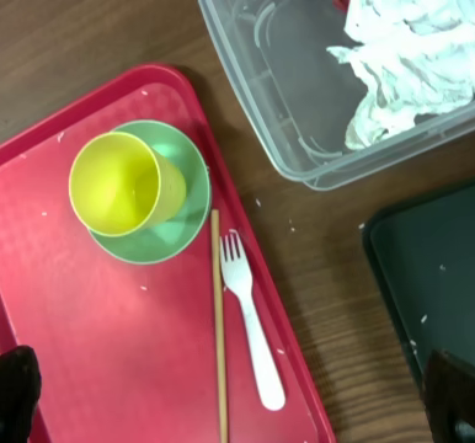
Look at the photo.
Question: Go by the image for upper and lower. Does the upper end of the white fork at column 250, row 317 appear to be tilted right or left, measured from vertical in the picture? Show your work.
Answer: Ends: upper column 226, row 233; lower column 277, row 410
Result: left

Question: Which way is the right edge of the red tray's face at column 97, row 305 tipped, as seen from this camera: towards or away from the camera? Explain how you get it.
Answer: Normal (right, down, forward): (-0.24, 0.02, -0.97)
Result: towards

